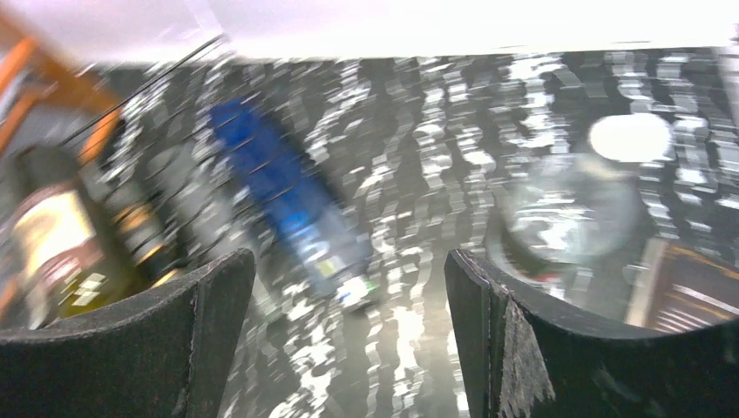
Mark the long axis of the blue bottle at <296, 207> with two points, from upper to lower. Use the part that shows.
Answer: <223, 100> and <365, 306>
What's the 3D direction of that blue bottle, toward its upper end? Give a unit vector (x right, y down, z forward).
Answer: (-0.58, -0.81, 0.12)
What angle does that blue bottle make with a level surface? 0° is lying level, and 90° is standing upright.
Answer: 16°
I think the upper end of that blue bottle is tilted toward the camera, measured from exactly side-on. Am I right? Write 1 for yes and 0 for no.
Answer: 0
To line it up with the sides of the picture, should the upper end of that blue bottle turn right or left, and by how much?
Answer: turn it 35° right
